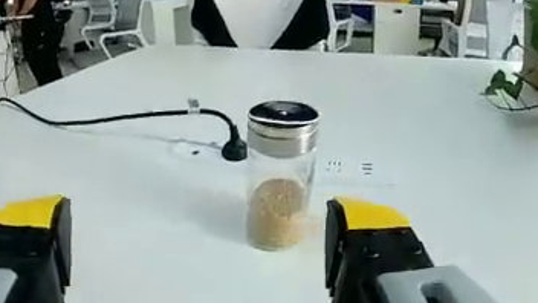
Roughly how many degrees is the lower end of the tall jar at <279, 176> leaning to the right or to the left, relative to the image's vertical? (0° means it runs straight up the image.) 3° to the left
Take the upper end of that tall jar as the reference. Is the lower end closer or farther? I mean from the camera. farther
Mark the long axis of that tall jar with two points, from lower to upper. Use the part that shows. <273, 250> and <281, 101>
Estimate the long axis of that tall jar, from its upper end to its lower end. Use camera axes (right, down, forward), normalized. (-0.01, 0.87, 0.50)
